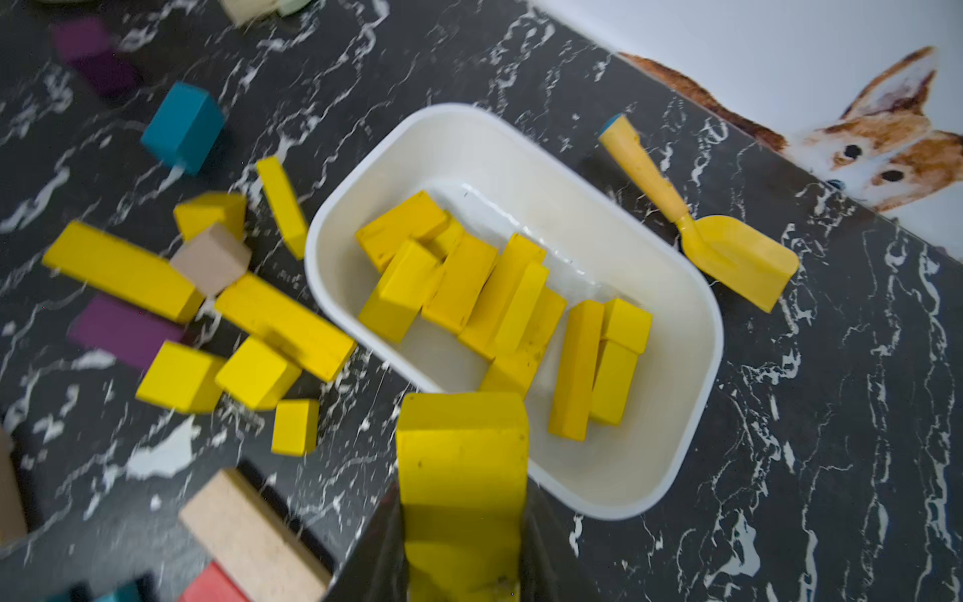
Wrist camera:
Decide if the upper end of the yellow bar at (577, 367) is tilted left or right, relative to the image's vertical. right
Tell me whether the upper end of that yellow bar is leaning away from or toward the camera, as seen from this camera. away from the camera
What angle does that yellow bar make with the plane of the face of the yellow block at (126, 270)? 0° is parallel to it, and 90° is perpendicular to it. 4°
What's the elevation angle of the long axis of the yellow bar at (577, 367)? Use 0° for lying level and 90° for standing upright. 1°
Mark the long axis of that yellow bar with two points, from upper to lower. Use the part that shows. (588, 299) and (566, 438)
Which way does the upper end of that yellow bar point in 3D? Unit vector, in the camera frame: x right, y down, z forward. x=0.25, y=-0.91, z=0.33
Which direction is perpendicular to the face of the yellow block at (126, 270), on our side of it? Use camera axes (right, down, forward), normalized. x=0.17, y=-0.23, z=-0.96
